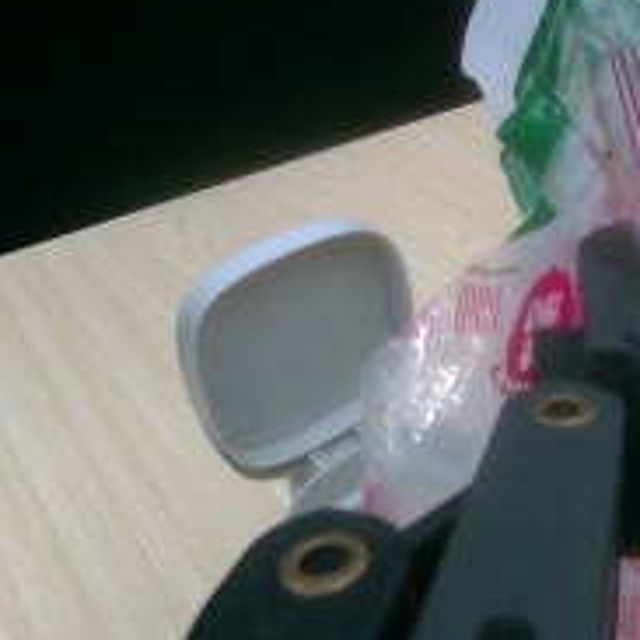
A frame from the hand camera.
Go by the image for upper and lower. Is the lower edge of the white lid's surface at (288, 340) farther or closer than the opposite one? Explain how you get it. Normal (right, down, forward): (0.56, 0.48, -0.68)
Result: Farther
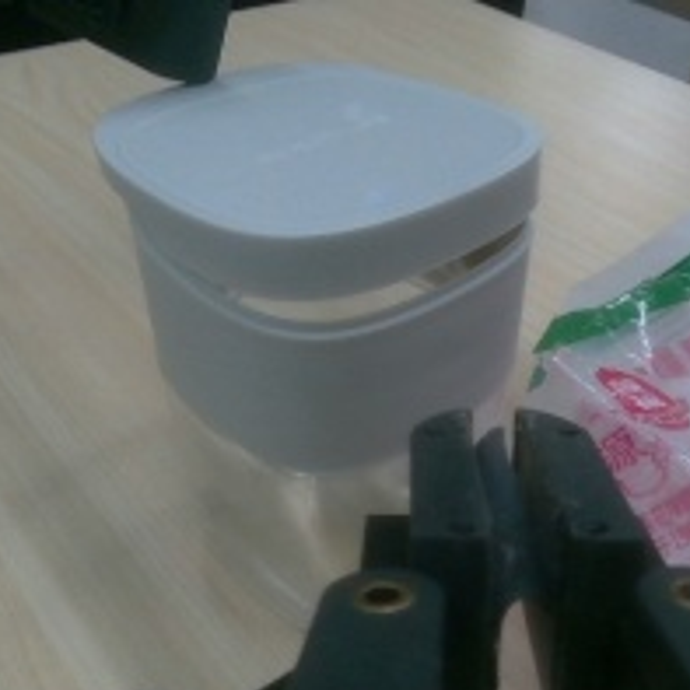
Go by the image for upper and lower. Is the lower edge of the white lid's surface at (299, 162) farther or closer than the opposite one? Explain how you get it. Normal (right, down, forward): (-0.05, -0.79, -0.62)
Result: Closer
